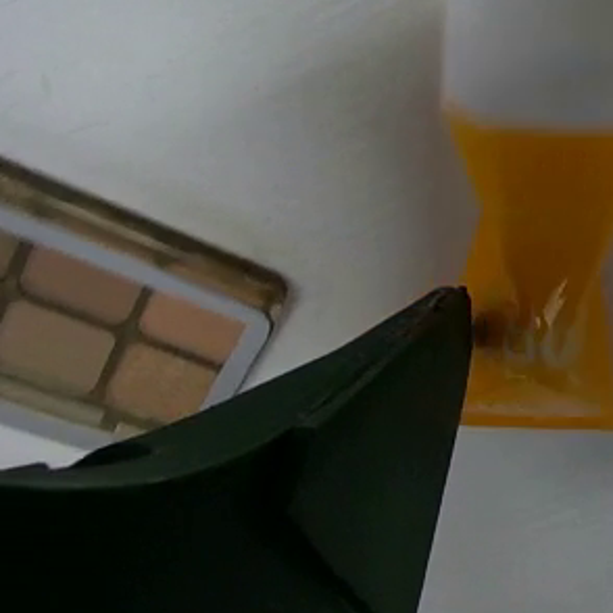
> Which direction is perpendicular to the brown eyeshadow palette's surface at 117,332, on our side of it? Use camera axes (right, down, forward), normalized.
(-0.21, 0.59, -0.78)
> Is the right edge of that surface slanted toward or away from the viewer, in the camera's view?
Toward
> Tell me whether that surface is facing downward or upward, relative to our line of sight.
Down
